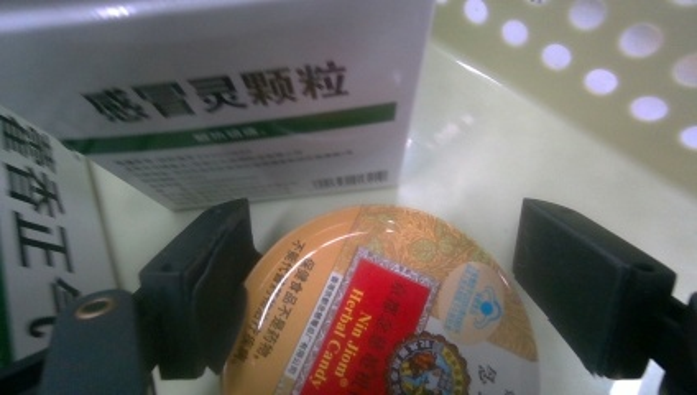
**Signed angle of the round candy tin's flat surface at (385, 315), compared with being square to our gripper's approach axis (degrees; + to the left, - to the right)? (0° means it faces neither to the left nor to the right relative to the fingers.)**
2

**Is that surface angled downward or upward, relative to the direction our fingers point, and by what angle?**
35° up

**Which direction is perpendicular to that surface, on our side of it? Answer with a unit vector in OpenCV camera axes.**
[-0.02, -0.31, -0.95]

